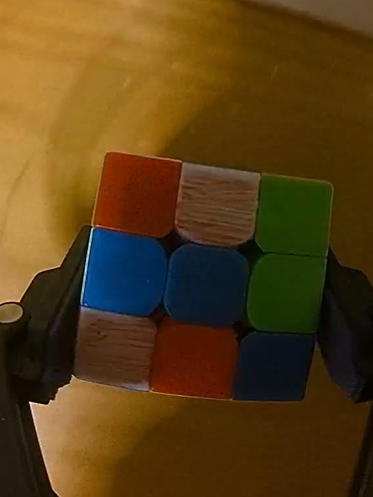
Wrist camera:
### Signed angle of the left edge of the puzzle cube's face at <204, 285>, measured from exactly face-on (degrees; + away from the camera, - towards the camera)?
-6

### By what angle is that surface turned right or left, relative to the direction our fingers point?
right by 4°

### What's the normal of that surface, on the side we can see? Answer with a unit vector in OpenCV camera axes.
x=0.06, y=0.00, z=-1.00

